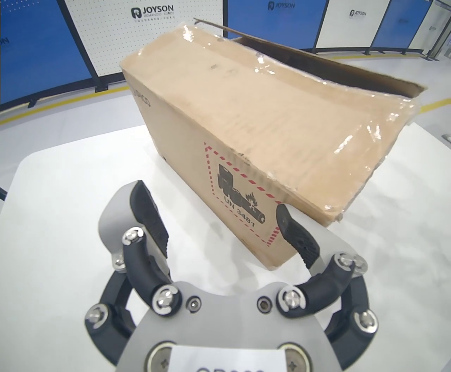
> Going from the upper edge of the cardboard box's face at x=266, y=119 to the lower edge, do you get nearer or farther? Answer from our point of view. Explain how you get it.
Normal (right, down, forward): [-0.12, -0.44, -0.89]
Result: nearer
